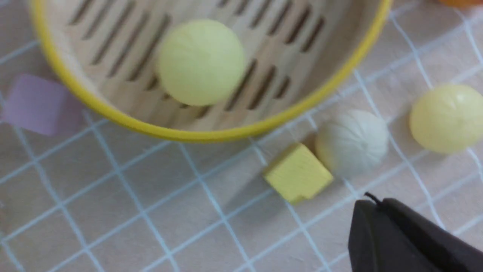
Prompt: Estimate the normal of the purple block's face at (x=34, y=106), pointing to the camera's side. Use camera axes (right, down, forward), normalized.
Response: (0.03, -0.03, -1.00)

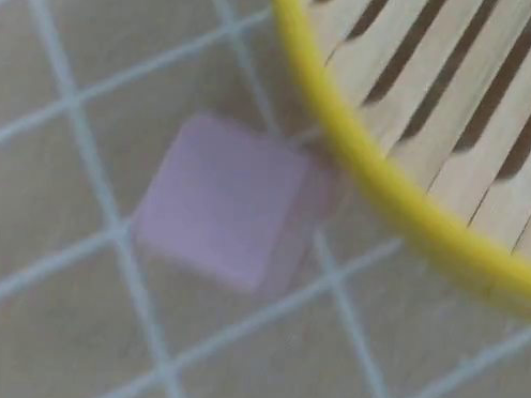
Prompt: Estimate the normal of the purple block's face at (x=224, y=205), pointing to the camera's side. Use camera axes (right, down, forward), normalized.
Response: (-0.21, -0.20, -0.96)

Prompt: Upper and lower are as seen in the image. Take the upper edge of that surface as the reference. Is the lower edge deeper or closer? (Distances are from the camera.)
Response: closer

